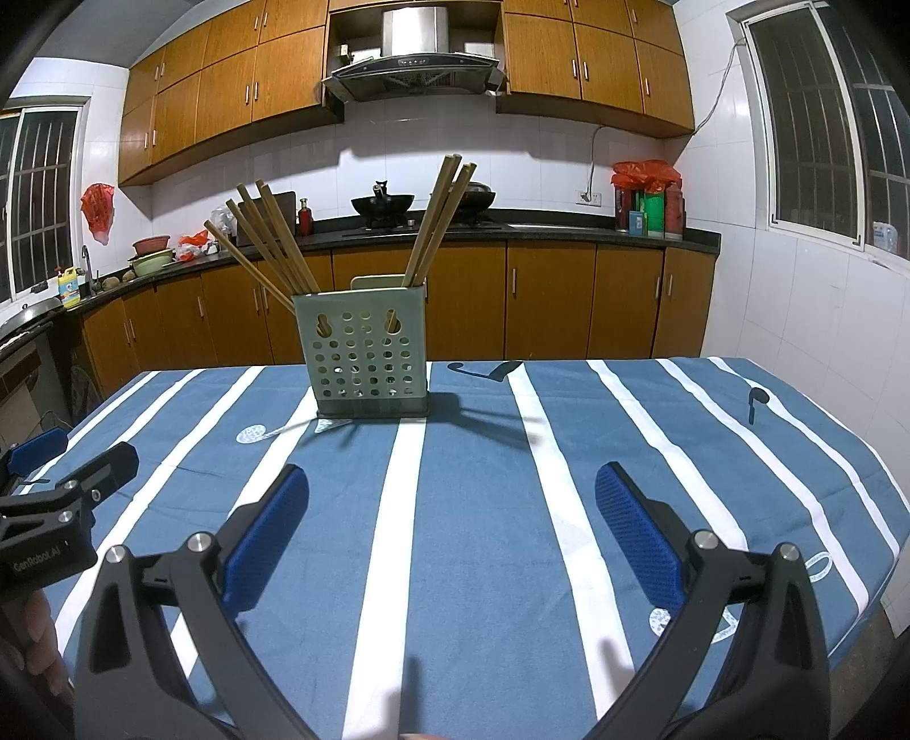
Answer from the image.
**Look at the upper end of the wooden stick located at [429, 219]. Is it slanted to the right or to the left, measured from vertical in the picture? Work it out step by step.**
Ends: upper [455, 153]; lower [405, 286]
Result: Right.

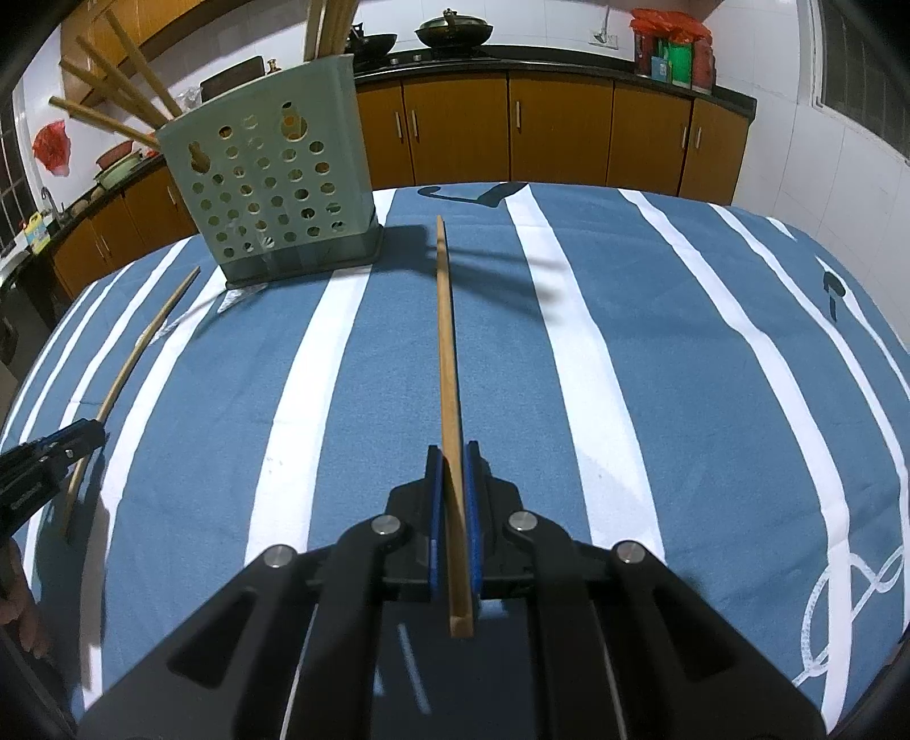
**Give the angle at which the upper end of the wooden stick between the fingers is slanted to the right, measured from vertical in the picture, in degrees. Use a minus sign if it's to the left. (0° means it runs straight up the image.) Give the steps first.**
Ends: upper [440, 216]; lower [462, 637]
Result: -3

